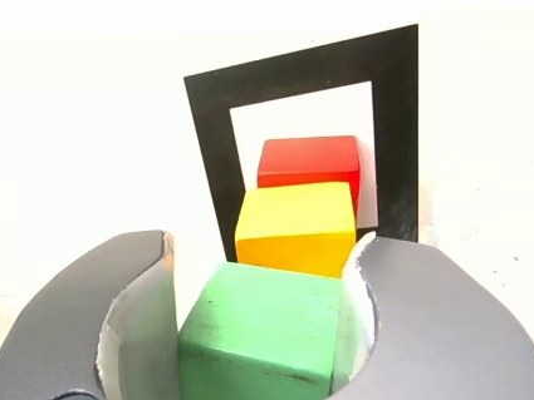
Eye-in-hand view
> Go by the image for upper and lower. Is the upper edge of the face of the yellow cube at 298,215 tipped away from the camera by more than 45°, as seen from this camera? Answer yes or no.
Yes.
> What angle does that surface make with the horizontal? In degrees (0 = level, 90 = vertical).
88°.
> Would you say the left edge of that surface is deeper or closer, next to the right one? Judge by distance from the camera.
Deeper.
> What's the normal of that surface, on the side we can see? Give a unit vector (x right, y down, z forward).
(-0.11, -0.89, -0.45)
